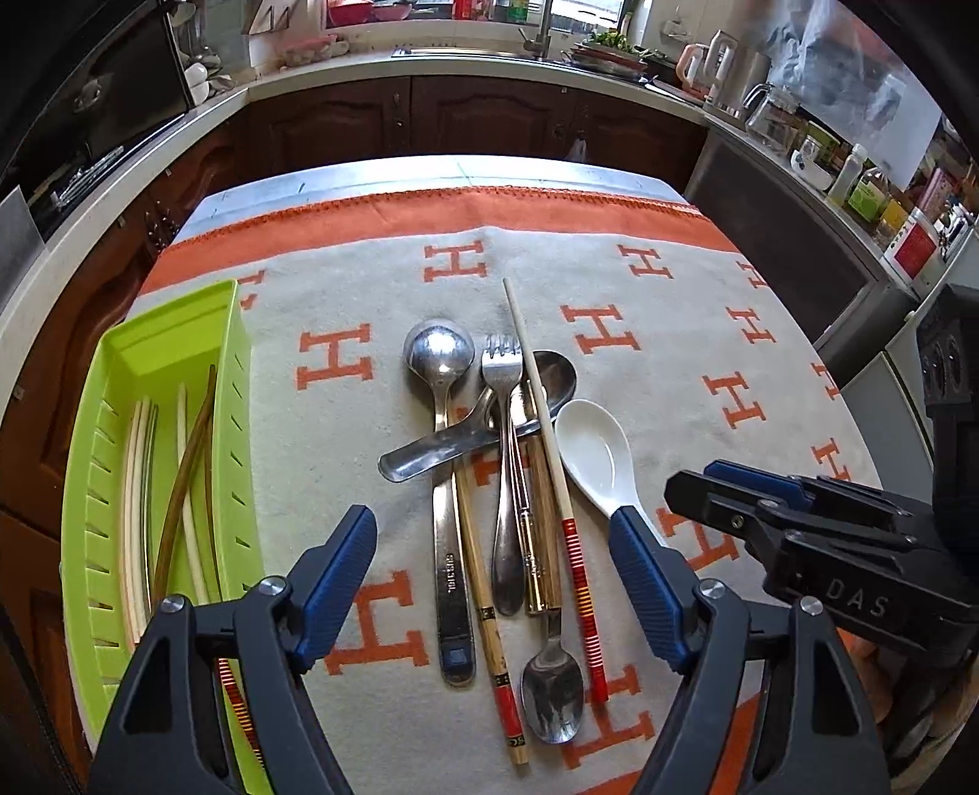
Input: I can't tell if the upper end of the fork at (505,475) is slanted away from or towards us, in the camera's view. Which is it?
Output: Away.
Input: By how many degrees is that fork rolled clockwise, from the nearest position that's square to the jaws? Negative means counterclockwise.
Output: -1
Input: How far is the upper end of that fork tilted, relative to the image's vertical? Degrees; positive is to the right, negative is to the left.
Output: -1
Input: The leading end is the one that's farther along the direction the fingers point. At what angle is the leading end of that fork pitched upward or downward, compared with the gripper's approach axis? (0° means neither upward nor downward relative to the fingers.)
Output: 50° up.
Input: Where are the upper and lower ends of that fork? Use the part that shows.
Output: (501,334) and (508,615)
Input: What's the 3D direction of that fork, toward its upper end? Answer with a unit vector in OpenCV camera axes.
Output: x=-0.01, y=-0.89, z=0.46
